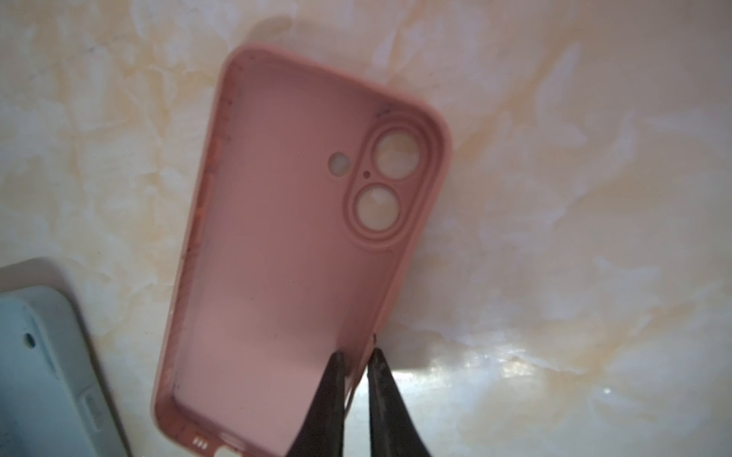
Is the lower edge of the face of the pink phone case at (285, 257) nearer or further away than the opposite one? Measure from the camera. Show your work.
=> Normal (right, down, forward): (-0.11, 0.20, -0.97)
Result: Further away.
